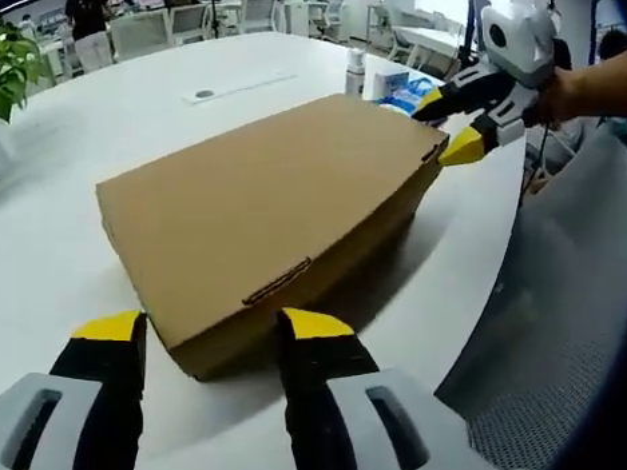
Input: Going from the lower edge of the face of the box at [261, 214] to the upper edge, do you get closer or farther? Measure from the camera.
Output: Farther.
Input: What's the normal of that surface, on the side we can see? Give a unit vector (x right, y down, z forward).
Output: (0.10, -0.67, -0.73)
